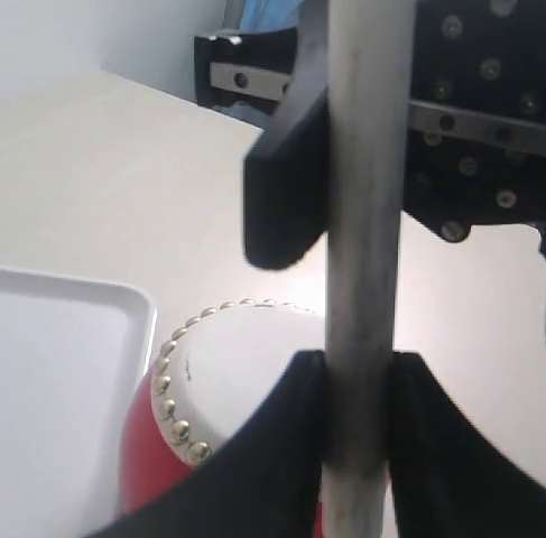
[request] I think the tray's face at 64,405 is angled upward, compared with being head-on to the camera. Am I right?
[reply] yes
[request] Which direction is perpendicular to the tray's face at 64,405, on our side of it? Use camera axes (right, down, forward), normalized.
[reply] (0.24, -0.80, -0.55)
